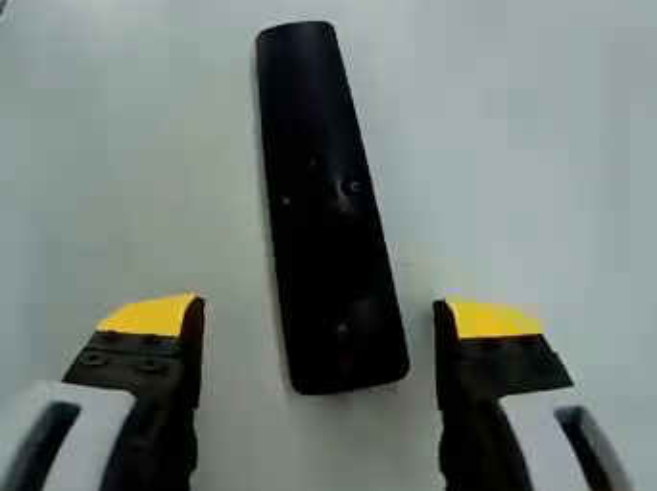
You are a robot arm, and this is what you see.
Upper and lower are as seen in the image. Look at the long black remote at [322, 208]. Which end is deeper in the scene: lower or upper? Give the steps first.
Ends: upper [293, 24]; lower [353, 390]
Axis, lower to upper (right, down, forward): x=-0.16, y=-0.96, z=0.24
Result: upper

